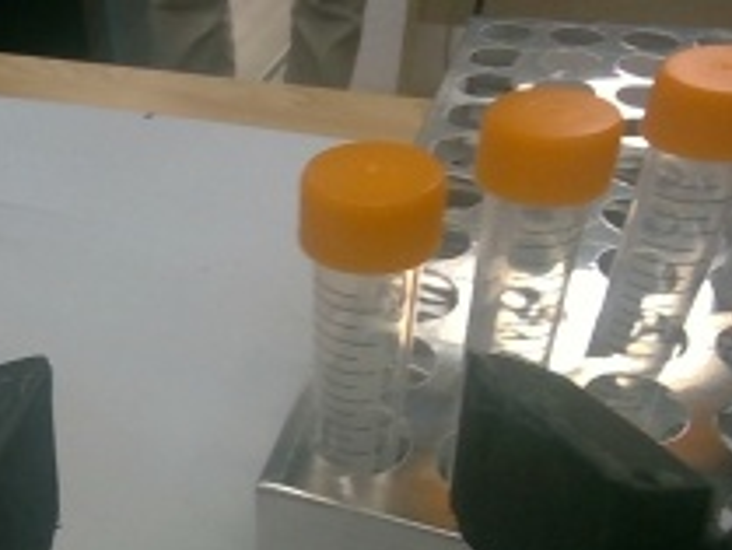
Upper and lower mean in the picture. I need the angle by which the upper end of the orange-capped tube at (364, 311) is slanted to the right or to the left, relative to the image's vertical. 2° right
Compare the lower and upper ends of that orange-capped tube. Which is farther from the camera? lower
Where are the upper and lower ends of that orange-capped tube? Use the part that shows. (371, 142) and (358, 471)
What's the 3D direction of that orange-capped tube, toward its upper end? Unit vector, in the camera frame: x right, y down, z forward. (0.02, -0.81, -0.58)
